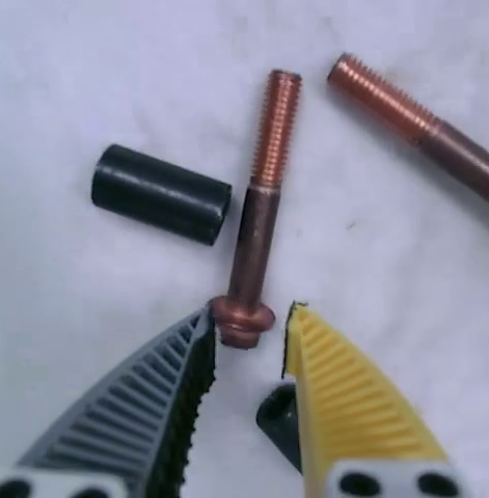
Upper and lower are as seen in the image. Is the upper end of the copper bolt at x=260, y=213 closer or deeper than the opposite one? closer
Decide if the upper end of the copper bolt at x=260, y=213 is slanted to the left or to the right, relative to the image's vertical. to the right
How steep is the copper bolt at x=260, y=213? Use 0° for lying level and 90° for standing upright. 5°
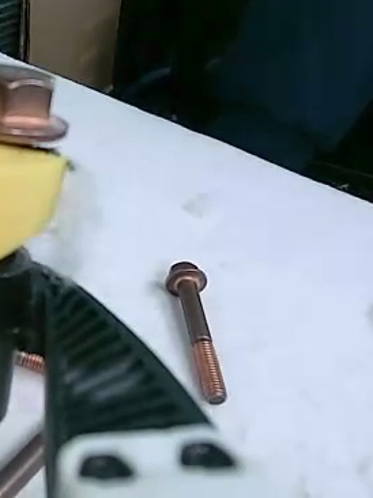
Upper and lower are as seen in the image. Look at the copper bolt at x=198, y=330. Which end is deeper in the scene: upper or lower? the upper end
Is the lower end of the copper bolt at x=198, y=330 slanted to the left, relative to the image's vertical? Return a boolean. false
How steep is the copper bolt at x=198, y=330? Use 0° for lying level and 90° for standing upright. 4°
